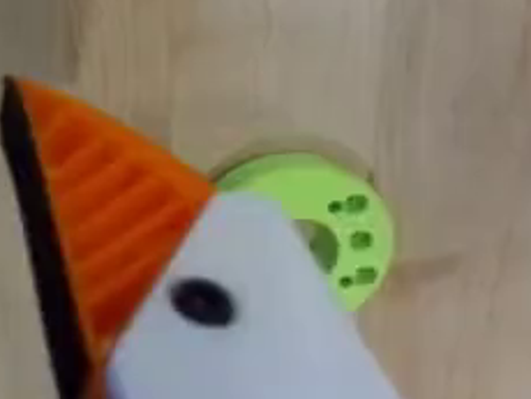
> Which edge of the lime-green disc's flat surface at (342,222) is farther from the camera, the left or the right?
Right.
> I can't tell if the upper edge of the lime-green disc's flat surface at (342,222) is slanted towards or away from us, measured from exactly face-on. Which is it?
Towards.
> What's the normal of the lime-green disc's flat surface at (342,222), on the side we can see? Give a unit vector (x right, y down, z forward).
x=0.38, y=0.43, z=-0.82
